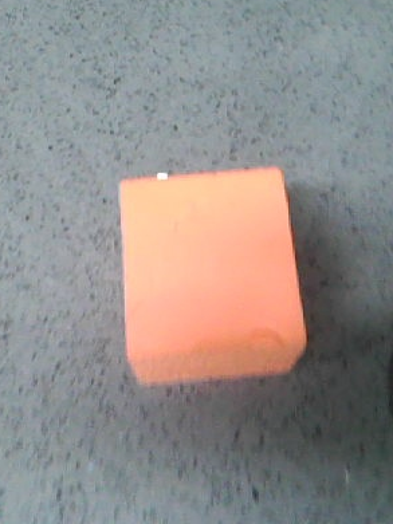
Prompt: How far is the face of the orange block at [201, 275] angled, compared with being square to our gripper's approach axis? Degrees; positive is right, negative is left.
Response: 1

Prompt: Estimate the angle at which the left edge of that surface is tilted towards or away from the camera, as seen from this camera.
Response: 1 deg towards

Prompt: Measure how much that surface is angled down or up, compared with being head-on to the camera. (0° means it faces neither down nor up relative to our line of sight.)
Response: 16 deg up

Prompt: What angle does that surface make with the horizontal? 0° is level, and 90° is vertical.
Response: 1 deg

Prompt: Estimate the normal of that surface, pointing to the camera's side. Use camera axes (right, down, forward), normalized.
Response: (0.01, -0.30, -0.95)

